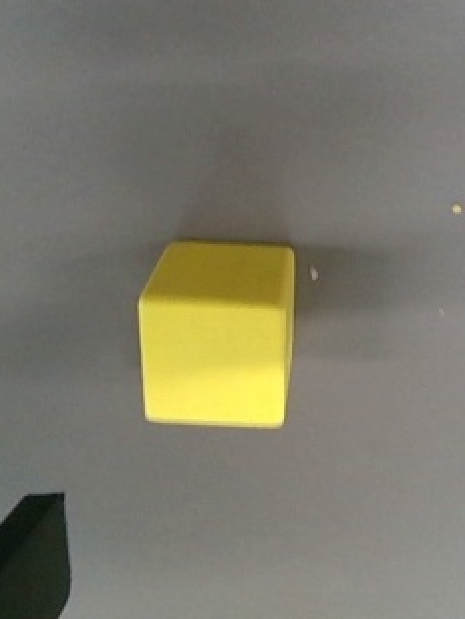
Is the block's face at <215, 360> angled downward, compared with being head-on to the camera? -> yes
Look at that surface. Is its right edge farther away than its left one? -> no
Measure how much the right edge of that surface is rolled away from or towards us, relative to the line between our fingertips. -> 4° towards us
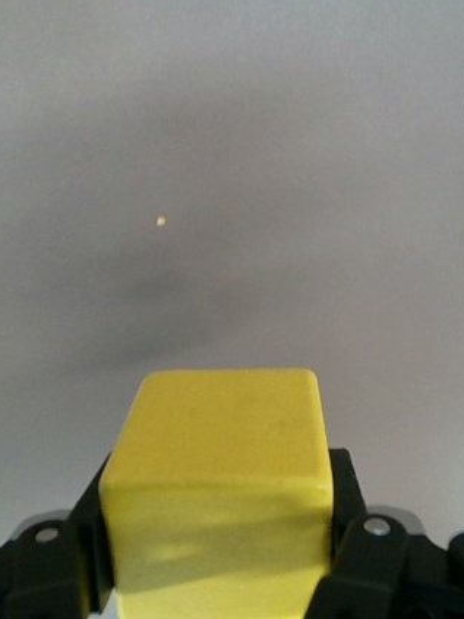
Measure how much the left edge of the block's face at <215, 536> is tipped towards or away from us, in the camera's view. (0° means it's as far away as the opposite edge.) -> 2° away from us
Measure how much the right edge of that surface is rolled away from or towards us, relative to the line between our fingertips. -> 2° away from us
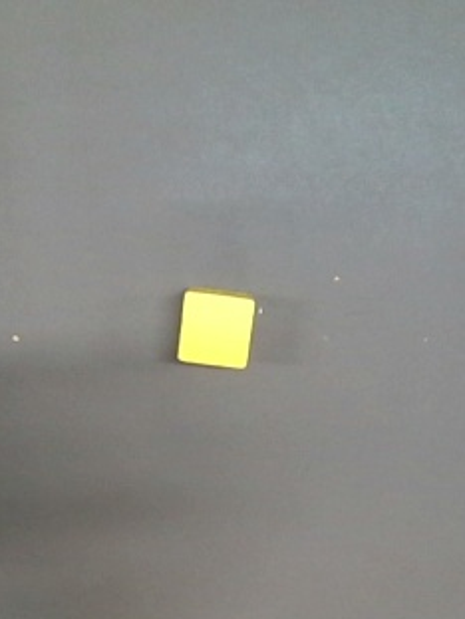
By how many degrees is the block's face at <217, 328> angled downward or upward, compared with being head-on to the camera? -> 5° downward
